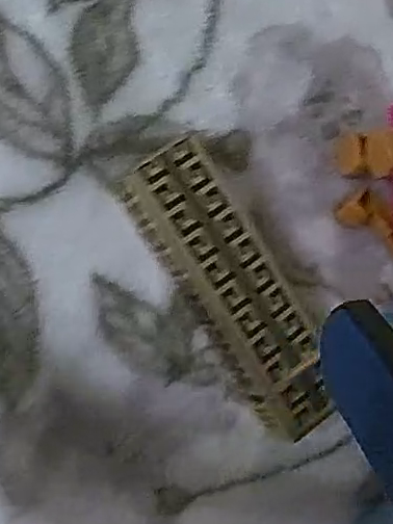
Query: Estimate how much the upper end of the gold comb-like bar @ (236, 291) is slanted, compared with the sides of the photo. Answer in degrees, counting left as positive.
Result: 30
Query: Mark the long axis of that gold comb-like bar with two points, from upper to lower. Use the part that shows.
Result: (154, 153) and (314, 429)
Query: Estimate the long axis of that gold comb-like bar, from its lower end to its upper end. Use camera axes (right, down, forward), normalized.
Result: [-0.51, -0.86, -0.05]
